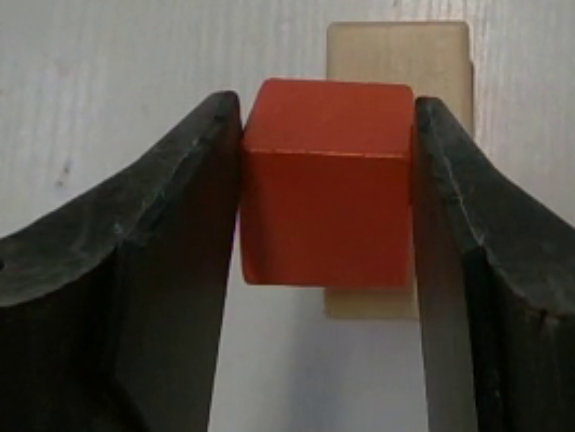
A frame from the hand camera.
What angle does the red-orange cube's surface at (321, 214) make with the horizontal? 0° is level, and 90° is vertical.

33 degrees.

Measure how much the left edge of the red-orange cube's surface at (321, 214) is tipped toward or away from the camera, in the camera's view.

Away by 5 degrees.

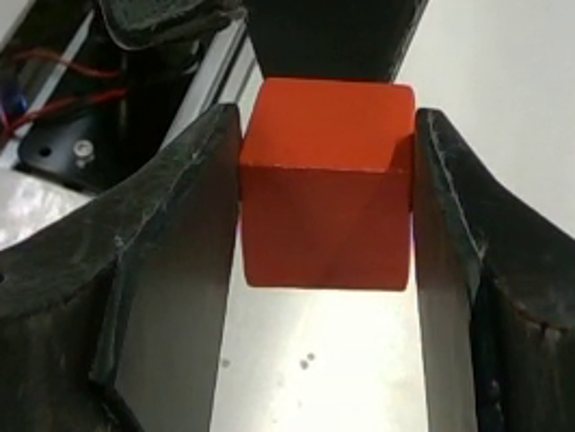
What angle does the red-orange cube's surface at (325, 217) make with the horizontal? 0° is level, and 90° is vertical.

67 degrees.

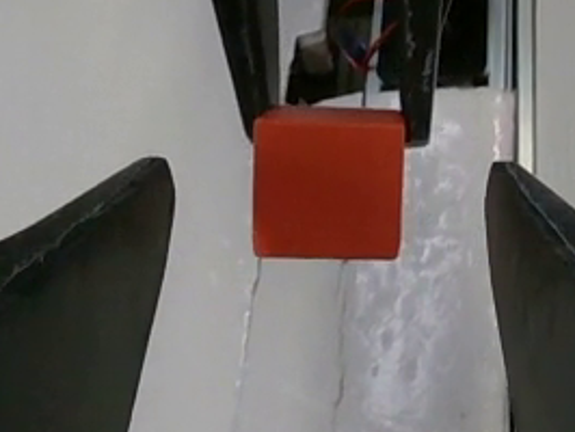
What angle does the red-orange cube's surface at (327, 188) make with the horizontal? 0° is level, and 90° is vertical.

37 degrees.

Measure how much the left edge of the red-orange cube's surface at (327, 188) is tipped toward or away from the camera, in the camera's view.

Away by 4 degrees.

